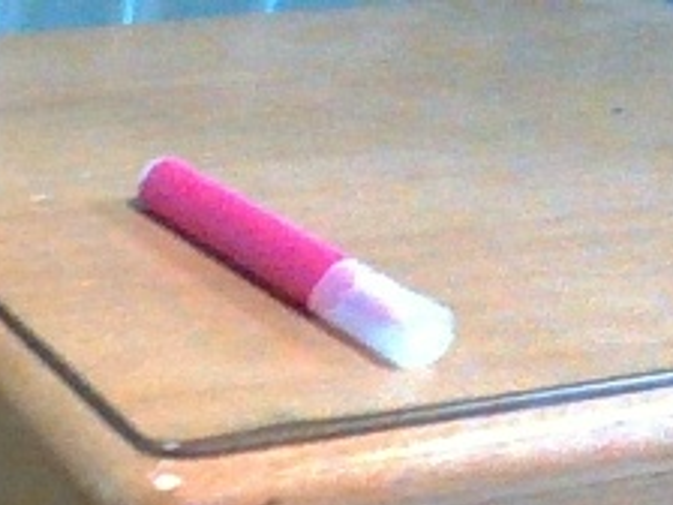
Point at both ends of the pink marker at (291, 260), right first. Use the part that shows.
(444, 352) and (143, 172)
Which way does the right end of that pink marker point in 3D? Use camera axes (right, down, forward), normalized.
(0.59, 0.38, -0.72)
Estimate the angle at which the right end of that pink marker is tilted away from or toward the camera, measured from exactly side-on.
48° toward the camera.
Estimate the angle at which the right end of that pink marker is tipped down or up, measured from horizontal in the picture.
31° down.
